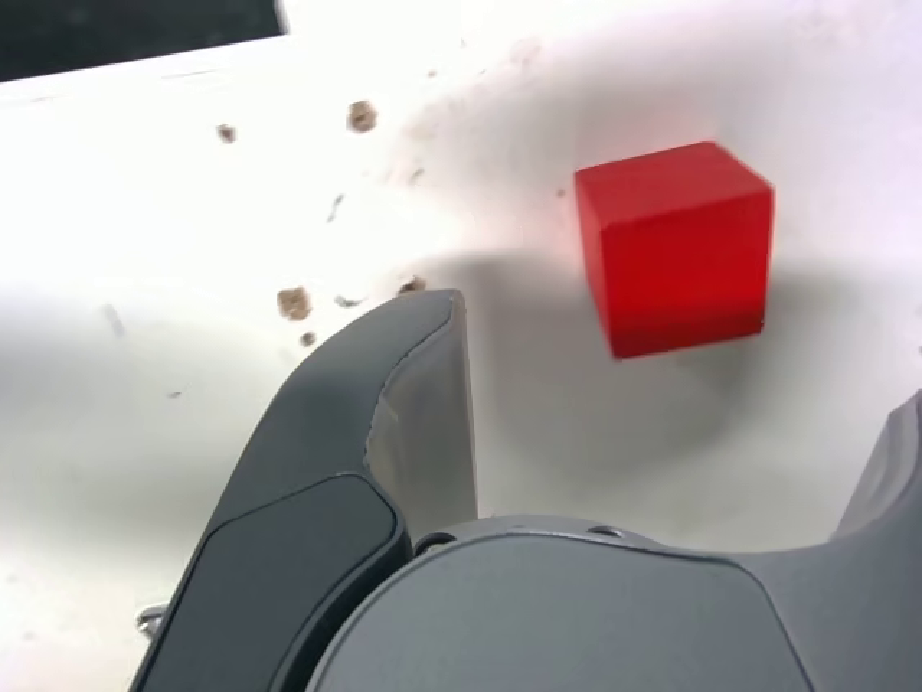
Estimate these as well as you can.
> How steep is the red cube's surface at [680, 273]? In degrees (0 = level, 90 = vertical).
2°.
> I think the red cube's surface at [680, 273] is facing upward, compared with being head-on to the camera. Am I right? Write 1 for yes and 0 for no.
0
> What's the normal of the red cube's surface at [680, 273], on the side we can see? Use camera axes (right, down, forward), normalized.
x=0.02, y=0.59, z=-0.81
